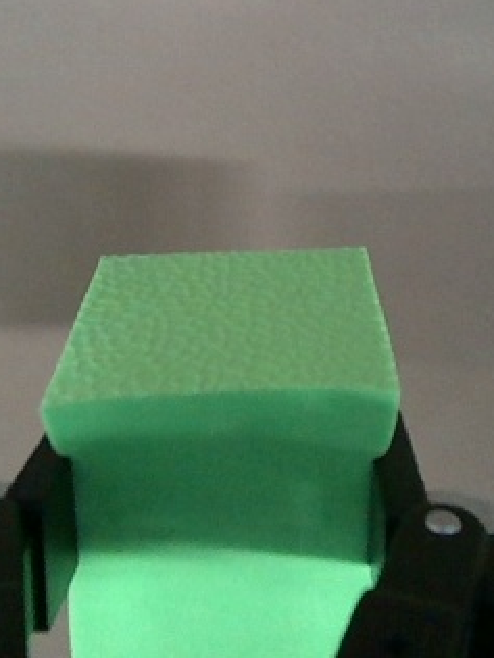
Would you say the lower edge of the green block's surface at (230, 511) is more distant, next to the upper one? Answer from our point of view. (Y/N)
Y

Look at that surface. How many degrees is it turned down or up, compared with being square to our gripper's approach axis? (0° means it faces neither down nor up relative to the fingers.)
11° down

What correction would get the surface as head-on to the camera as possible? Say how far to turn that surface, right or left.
turn it 4° right

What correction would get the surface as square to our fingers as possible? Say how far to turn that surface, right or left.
0°

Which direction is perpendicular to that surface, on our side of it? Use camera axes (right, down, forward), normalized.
(-0.04, 0.45, -0.89)

